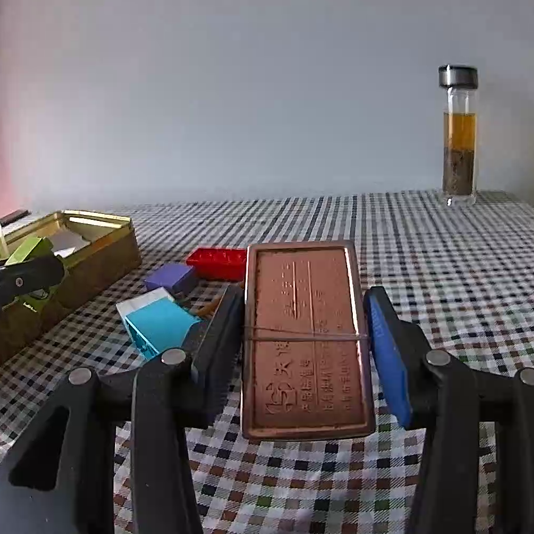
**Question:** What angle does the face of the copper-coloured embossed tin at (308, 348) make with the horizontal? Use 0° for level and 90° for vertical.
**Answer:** 31 deg

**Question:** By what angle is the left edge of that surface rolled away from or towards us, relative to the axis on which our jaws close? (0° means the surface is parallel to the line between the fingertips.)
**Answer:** 0 deg

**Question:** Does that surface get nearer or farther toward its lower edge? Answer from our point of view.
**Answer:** Nearer

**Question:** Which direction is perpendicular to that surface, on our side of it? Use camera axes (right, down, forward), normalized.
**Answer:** [-0.09, -0.52, -0.85]

